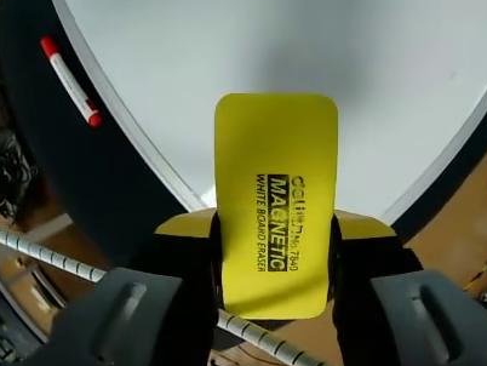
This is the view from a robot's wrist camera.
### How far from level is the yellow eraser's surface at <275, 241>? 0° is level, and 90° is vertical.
2 deg

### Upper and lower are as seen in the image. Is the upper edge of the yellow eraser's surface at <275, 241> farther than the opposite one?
no

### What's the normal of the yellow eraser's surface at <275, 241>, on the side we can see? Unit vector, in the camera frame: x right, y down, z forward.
[-0.10, 0.28, -0.96]

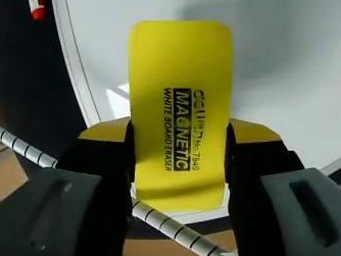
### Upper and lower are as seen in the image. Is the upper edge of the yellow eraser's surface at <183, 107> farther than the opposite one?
no

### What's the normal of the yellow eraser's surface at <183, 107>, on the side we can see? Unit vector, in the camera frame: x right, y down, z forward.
[-0.03, 0.32, -0.95]

